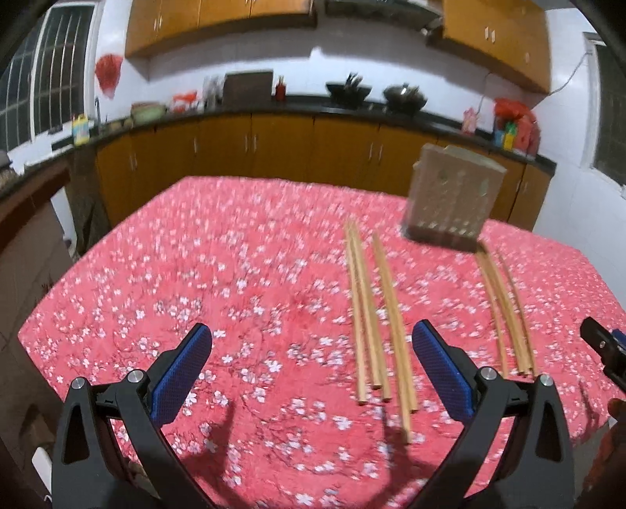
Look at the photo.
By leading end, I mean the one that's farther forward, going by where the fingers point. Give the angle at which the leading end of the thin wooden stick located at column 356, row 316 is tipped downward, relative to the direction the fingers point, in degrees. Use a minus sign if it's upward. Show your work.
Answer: Ends: upper column 347, row 227; lower column 362, row 404
Axis, lower to upper (right, down, forward): x=0.06, y=-0.58, z=0.81
Fingers: x=-0.01, y=-0.27, z=0.96
Result: -20
